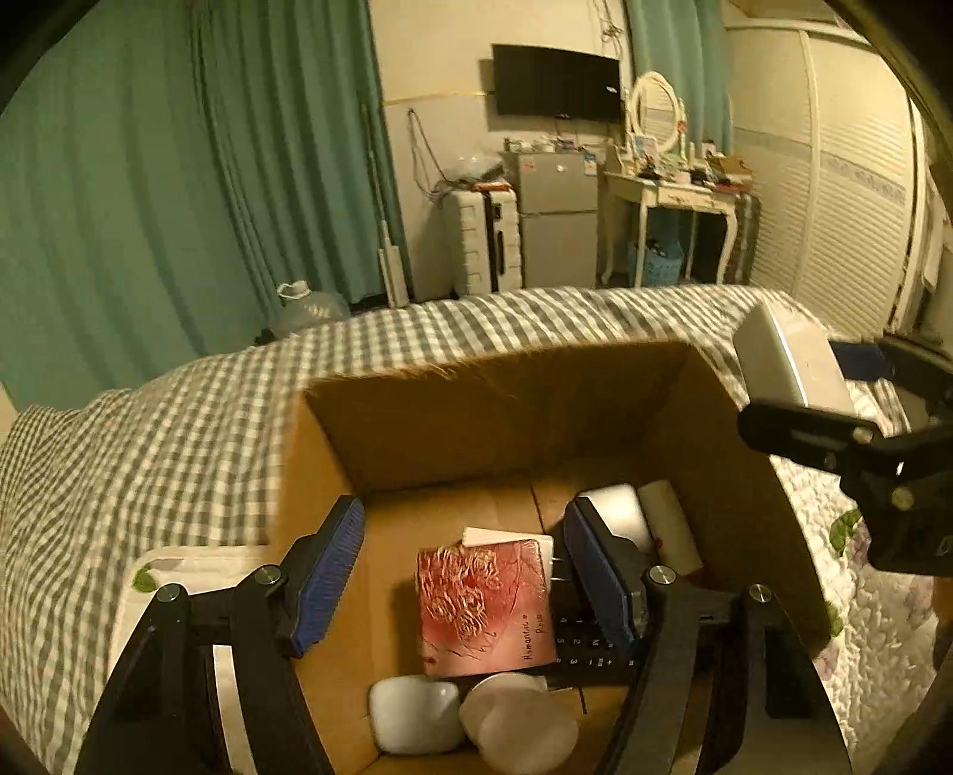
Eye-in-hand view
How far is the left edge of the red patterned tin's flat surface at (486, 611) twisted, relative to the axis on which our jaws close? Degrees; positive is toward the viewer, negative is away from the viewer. -6
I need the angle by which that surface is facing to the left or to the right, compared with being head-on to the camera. To the left by 1 degree.
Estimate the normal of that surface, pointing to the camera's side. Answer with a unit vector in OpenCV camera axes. [-0.06, -0.56, -0.82]
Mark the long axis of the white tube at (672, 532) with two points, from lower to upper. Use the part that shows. (693, 584) and (648, 481)
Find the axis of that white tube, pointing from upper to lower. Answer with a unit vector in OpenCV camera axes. [0.22, 0.71, -0.67]
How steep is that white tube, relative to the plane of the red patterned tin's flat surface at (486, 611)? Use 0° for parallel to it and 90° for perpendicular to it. 8 degrees.
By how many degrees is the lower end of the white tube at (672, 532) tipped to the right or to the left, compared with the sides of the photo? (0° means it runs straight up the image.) To the right by 24 degrees.
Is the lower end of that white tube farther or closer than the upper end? Closer.
